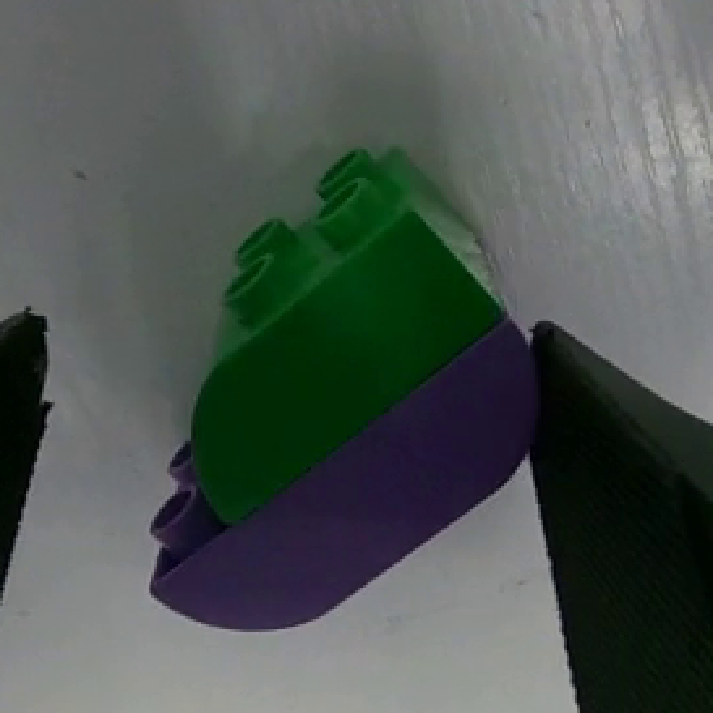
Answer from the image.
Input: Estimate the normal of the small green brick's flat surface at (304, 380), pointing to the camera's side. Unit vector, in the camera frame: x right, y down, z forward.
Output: [-0.13, 0.17, -0.98]
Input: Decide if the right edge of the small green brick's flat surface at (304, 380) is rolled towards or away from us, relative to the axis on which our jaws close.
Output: towards
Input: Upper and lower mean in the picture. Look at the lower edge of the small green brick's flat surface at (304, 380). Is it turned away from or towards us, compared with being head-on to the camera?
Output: away
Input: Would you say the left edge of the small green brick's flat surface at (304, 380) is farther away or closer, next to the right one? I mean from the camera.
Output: farther away
